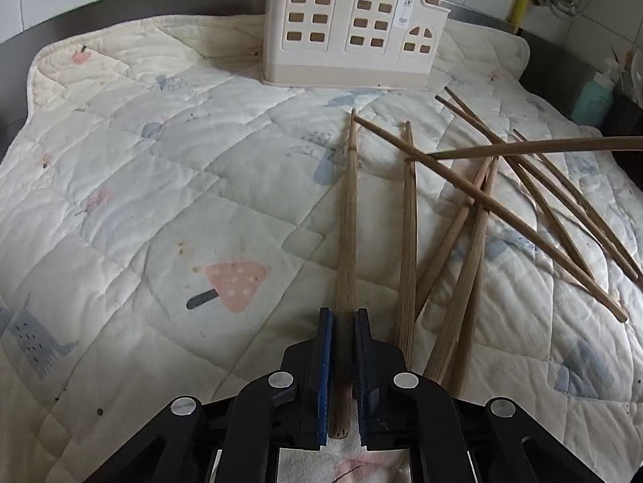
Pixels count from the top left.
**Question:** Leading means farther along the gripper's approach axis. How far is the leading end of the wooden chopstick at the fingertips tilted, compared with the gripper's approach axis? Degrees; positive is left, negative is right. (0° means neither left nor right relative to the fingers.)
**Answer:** -3

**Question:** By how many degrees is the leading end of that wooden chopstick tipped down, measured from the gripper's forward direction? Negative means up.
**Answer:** -33

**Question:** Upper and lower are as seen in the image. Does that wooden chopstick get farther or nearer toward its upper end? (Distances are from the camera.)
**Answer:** farther

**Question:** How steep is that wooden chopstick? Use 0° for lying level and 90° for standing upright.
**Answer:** 0°

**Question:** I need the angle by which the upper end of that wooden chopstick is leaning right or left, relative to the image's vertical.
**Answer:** 3° right

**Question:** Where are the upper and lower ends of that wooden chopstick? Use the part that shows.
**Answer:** (354, 109) and (338, 438)

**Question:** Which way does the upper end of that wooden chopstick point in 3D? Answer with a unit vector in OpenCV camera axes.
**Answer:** x=0.09, y=-0.75, z=0.65

